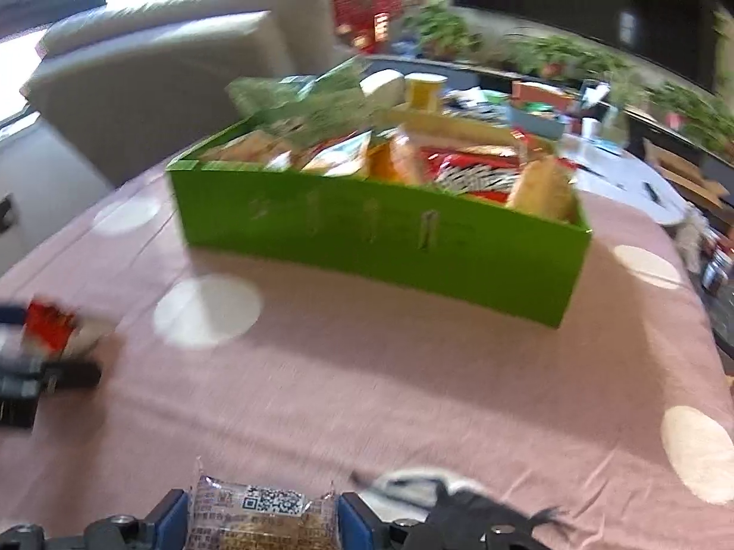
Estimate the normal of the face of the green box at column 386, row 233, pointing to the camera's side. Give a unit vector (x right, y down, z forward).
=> [-0.29, 0.52, -0.81]
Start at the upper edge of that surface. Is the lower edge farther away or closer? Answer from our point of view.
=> Farther away
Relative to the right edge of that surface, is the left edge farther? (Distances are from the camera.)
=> Yep
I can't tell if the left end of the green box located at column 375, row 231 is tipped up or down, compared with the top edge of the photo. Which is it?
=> Up
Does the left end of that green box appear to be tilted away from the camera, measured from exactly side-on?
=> Yep
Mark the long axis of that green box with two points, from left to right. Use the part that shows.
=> column 163, row 203 and column 580, row 288
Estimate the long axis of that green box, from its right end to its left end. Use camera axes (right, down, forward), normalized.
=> [-0.96, -0.21, 0.21]
